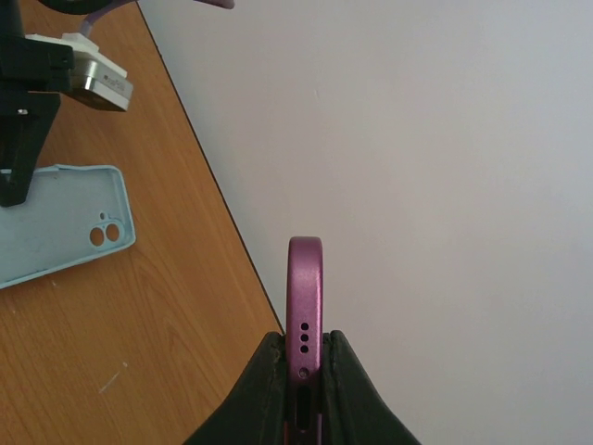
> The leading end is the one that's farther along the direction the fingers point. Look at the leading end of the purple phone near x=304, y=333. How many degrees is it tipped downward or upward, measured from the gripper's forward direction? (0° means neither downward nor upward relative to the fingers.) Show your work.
Ends: upper x=304, y=237; lower x=303, y=444
Axis, lower to upper (right, down, forward): x=0.01, y=-0.98, z=0.21
Fingers: x=0.01, y=-0.47, z=0.88
Result: up by 50°
